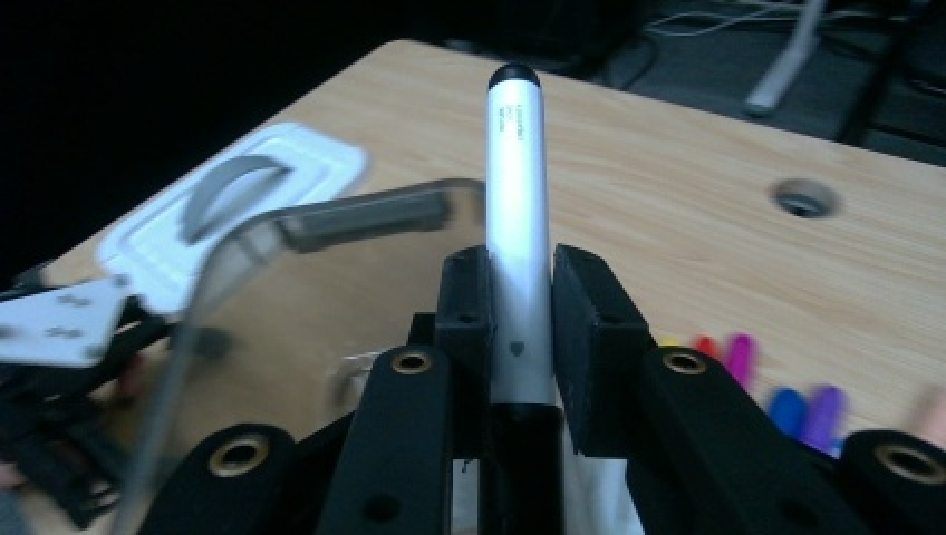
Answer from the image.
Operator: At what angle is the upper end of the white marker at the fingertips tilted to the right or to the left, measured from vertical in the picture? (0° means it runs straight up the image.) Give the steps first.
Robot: Ends: upper (510, 65); lower (528, 402)
Result: 3 degrees to the left
